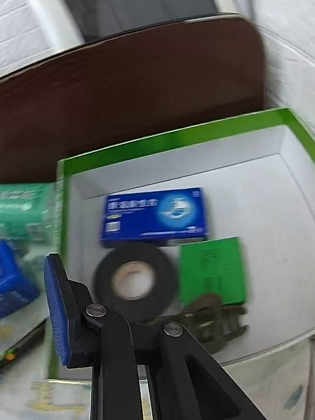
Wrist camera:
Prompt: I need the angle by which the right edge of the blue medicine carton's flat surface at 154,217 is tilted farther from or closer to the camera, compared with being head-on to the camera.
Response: 5 degrees closer

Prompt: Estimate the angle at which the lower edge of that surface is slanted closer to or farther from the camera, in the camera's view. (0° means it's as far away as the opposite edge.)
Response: 33 degrees closer

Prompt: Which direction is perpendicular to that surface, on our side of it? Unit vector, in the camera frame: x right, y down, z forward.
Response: x=-0.07, y=-0.56, z=-0.82

